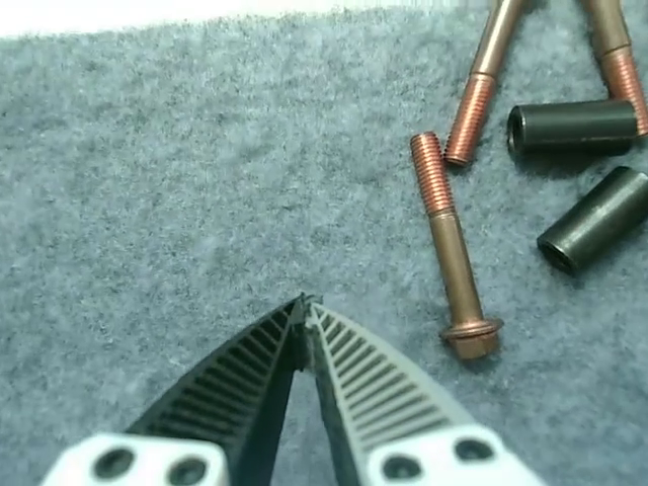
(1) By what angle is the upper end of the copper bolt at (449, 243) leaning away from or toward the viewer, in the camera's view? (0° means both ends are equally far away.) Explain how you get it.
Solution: Ends: upper (422, 133); lower (477, 357)
Axis, lower to upper (right, down, forward): (-0.19, -0.97, 0.15)
Result: 5° away from the viewer
